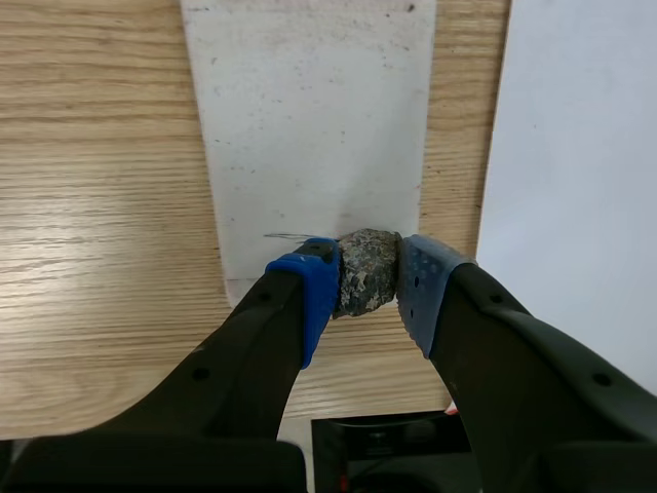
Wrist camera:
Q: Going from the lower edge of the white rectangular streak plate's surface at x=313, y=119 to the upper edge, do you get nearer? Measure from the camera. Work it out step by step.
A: Normal (right, down, forward): x=0.08, y=0.45, z=-0.89
Result: yes
